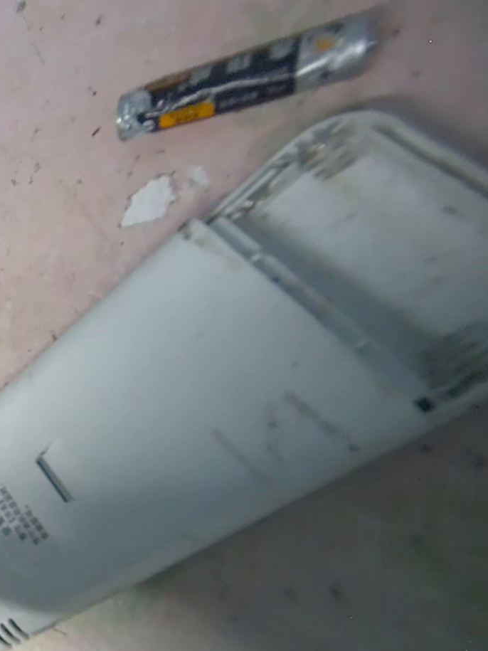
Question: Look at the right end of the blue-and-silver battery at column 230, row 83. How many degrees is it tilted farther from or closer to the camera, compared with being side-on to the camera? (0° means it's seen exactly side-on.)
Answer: Closer to the camera by 2°.

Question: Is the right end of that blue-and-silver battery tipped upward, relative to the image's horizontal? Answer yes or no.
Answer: Yes.

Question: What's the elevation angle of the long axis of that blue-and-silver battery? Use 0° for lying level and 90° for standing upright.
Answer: 3°.

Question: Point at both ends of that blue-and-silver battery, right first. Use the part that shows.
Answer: column 378, row 38 and column 116, row 117

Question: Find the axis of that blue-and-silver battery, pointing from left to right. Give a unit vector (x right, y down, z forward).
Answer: (1.00, 0.01, 0.00)

